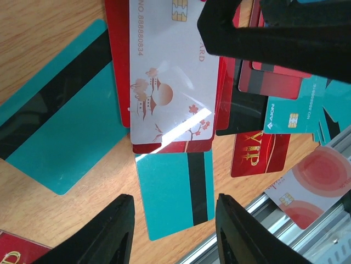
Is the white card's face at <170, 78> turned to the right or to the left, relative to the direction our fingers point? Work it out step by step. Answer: Normal (right, down, forward): [0.34, 0.26, -0.91]
Fingers: [0.01, -0.44, 0.90]
Result: Right
